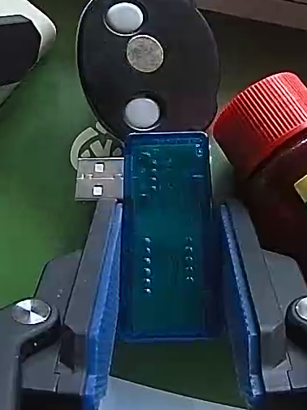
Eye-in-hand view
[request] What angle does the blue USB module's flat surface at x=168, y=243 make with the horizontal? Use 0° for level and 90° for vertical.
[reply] 6 degrees
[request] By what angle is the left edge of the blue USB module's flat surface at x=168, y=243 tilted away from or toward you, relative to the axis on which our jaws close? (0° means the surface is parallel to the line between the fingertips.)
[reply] away by 5 degrees
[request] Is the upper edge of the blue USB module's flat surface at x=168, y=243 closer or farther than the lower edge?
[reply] farther
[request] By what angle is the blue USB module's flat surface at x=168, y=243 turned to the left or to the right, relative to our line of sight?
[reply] left by 5 degrees
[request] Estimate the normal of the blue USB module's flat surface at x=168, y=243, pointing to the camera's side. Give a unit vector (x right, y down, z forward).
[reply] (-0.11, -0.29, -0.95)
